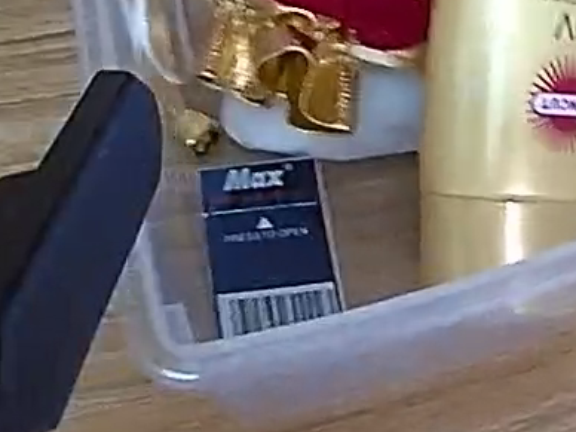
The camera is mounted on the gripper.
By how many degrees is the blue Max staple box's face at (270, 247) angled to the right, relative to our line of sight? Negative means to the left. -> -4
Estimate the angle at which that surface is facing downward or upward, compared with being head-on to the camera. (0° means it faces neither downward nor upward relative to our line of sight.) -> 19 degrees upward.
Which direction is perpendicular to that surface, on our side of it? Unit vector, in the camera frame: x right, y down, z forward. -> [-0.04, -0.36, -0.93]
